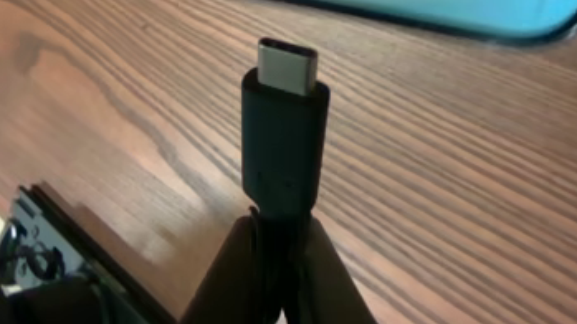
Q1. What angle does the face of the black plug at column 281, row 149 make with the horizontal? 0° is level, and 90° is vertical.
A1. 34°

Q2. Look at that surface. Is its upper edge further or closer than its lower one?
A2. closer

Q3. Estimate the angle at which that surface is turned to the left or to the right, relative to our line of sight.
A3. 15° left

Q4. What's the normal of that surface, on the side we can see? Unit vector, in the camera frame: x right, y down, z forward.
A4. (-0.21, 0.53, -0.82)

